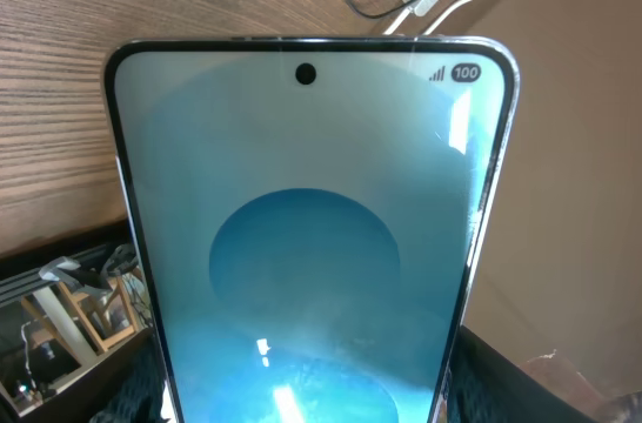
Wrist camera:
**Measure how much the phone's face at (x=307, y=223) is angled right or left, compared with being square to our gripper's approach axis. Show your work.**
Normal (right, down, forward): x=-0.02, y=0.40, z=-0.92
Fingers: x=-0.04, y=-0.44, z=0.90
Result: 3 deg left.

